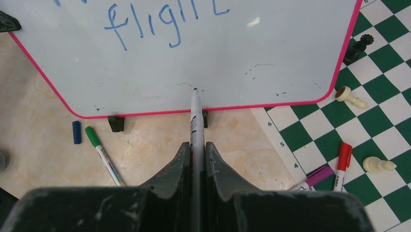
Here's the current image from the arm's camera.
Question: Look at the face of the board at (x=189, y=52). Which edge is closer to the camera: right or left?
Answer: the right edge

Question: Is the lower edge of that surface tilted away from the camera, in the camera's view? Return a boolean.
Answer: true

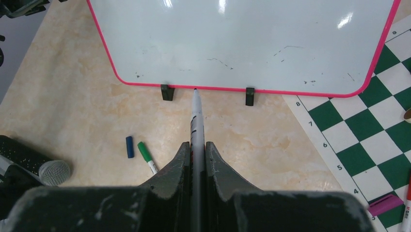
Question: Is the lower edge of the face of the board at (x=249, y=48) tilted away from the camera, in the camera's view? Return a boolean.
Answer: true

